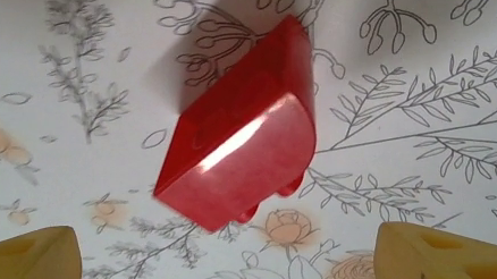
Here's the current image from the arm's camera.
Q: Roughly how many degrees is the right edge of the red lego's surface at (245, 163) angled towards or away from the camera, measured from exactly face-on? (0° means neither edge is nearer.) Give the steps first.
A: Normal (right, down, forward): x=-0.09, y=0.66, z=-0.75
Result: Towards by 8°
